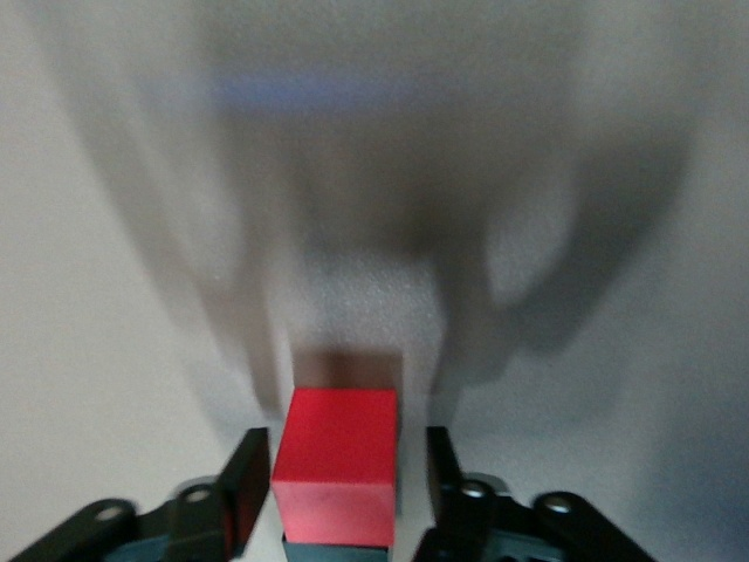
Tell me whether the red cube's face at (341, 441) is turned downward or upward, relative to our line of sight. Upward
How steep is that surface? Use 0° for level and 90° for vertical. 89°
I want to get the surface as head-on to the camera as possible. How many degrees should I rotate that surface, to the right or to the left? Turn it 3° to the right
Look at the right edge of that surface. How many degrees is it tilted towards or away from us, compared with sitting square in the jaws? 1° away from us
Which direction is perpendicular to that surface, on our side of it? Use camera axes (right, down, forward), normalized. (0.01, -0.83, -0.55)
